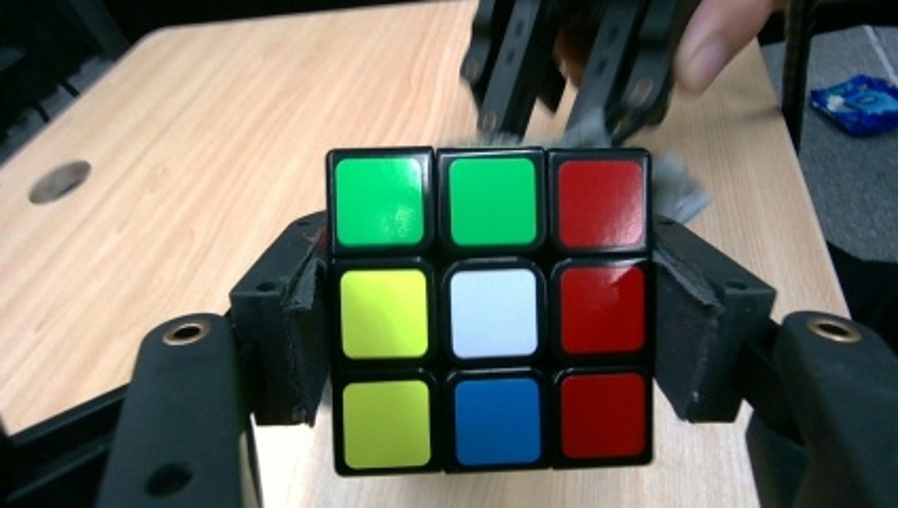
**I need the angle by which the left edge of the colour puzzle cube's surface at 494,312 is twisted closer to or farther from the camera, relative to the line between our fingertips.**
Closer to the camera by 1°.

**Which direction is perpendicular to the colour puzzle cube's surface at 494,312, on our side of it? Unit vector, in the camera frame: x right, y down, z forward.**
(0.01, 0.02, -1.00)

